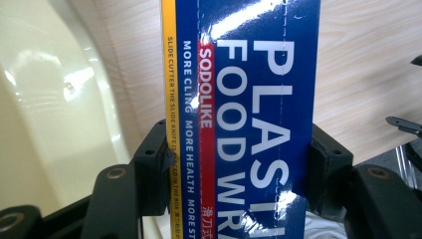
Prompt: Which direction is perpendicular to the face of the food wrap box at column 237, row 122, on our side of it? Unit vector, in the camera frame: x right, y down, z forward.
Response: x=0.07, y=0.16, z=-0.99

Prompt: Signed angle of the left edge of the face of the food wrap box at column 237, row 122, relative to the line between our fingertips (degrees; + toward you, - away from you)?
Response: 4

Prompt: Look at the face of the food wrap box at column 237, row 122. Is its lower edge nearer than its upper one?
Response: no

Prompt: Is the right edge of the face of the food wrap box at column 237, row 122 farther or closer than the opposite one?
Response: farther

